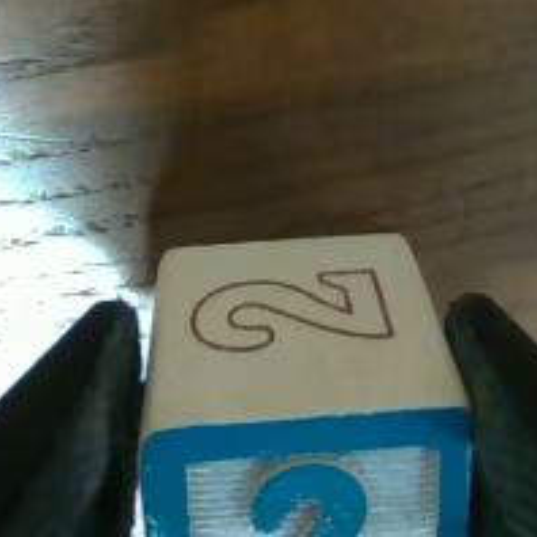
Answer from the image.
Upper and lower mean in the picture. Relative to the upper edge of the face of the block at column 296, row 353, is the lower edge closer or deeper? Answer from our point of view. Closer.
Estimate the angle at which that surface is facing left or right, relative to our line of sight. 1 degree left.
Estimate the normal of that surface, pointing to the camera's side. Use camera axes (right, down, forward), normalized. (-0.03, -0.81, -0.59)
